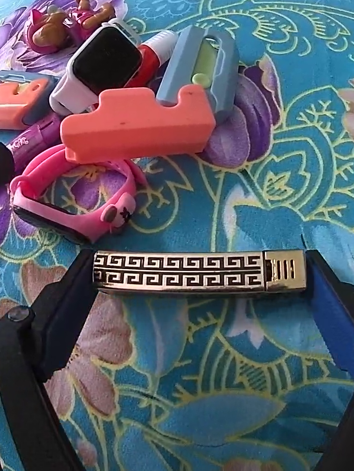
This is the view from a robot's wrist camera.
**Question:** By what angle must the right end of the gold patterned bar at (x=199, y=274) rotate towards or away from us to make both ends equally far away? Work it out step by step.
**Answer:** Ends: right (x=305, y=269); left (x=93, y=270)
Axis, left to right (right, down, forward): x=0.99, y=-0.01, z=-0.12
Result: turn it 3 deg away from us

